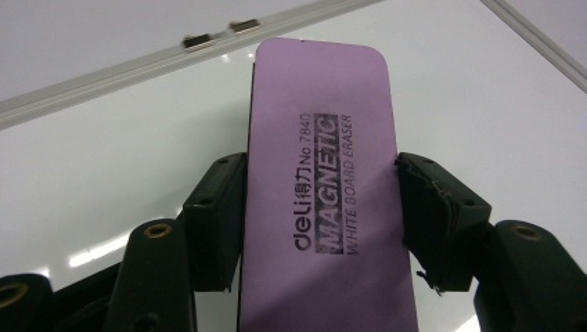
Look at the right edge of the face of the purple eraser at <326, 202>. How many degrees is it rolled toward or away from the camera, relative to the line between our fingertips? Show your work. Normal (right, down, forward): [0.11, -0.34, -0.94]
Line between the fingertips: [1.00, 0.00, 0.00]
Result: away from the camera by 6°
